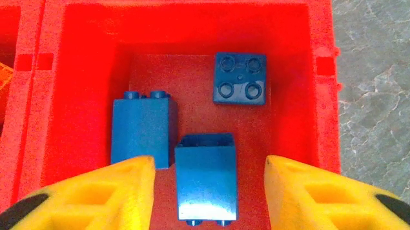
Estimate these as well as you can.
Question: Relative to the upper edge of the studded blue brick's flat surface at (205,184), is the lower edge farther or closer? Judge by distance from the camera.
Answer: farther

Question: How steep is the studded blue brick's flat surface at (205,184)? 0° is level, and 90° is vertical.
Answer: 7°

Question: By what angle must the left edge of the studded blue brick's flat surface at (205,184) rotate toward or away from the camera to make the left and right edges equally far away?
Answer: turn it toward the camera by 3°

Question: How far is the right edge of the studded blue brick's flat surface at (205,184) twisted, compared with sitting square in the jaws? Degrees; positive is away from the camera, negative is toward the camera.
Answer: -2

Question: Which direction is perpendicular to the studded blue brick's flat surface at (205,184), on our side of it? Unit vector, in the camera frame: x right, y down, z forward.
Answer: (-0.05, 0.08, -1.00)

